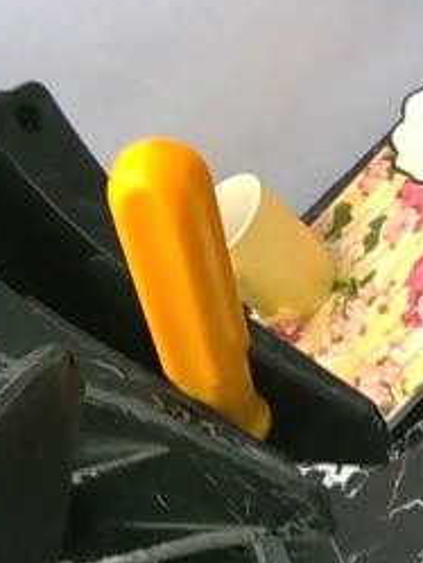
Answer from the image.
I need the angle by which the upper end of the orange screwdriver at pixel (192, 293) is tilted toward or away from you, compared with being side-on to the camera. toward me by 44°
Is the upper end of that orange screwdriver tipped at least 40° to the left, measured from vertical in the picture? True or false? false
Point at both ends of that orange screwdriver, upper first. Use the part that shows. (141, 140) and (242, 444)
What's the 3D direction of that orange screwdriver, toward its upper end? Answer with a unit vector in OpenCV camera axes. [-0.22, -0.71, -0.67]
